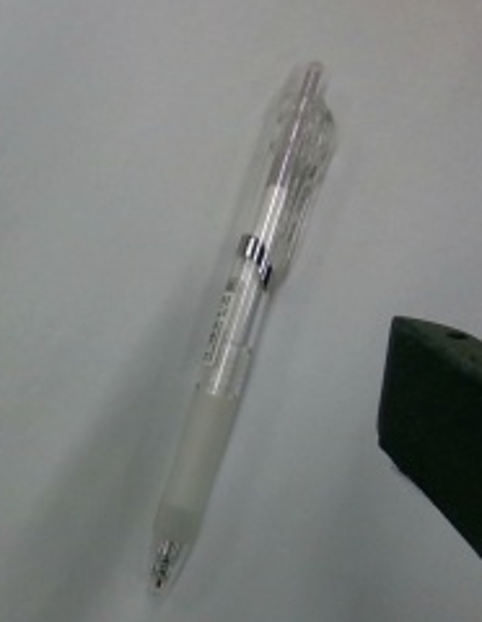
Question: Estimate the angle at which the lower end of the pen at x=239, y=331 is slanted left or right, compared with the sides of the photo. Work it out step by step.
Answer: Ends: lower x=152, y=591; upper x=326, y=65
Result: left by 18 degrees

